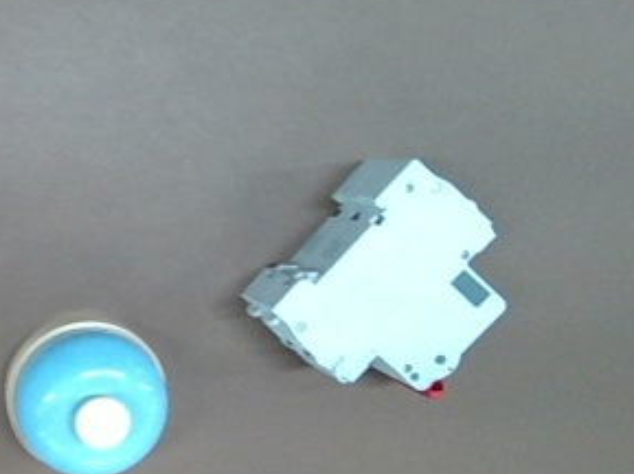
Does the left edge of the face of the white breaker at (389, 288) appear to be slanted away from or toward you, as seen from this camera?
Toward.
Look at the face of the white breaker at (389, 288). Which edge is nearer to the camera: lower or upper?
Upper.
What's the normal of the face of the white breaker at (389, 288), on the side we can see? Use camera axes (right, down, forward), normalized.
x=0.40, y=0.10, z=-0.91
